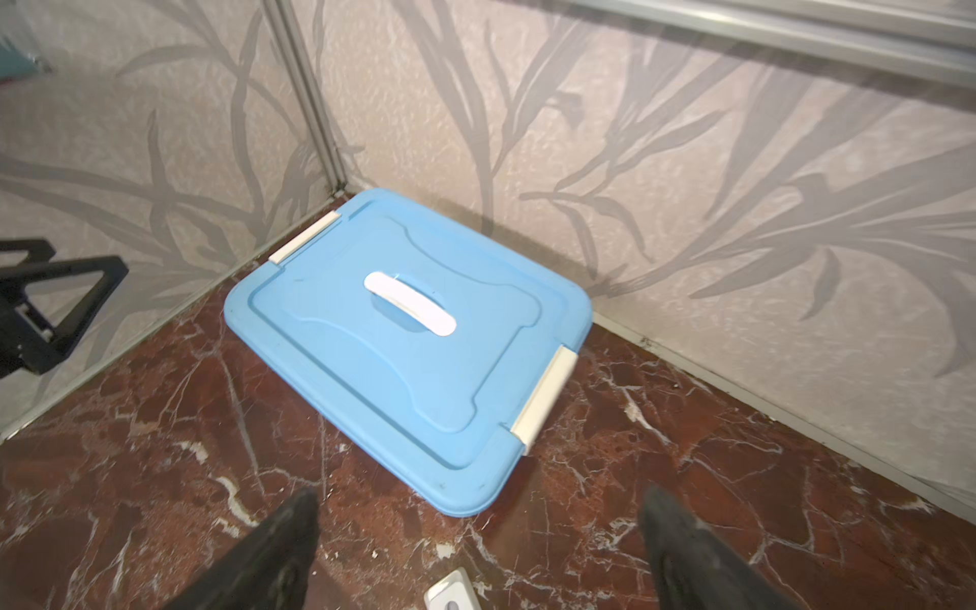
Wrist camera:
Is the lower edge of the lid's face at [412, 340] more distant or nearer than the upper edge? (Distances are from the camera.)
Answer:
nearer
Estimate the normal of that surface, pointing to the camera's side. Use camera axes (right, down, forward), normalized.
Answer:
(0.04, -0.59, -0.81)
